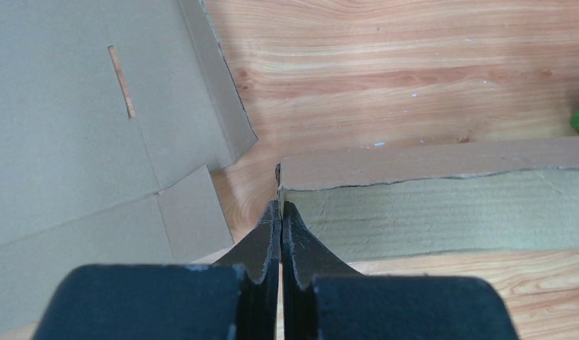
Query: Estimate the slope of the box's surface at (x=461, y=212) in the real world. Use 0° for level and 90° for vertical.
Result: 12 degrees
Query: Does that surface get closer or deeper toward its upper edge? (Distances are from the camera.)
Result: Closer
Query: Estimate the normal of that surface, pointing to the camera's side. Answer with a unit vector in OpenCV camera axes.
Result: (0.02, 0.10, -0.99)
